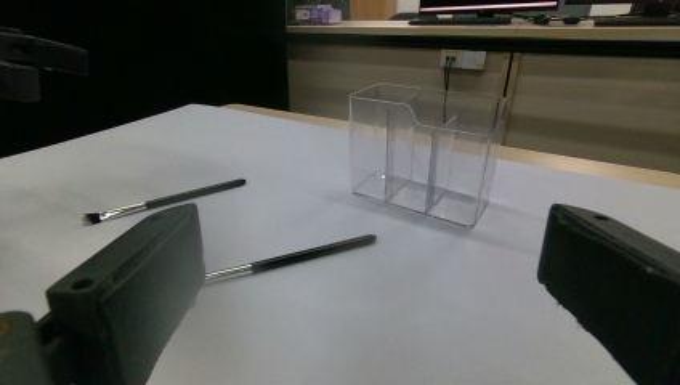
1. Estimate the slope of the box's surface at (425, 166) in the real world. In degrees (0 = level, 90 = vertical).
89°
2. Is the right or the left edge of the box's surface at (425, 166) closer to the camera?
the right edge
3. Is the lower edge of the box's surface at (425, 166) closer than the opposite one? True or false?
false
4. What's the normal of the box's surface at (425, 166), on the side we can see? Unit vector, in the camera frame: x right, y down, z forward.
(-0.56, 0.43, -0.71)
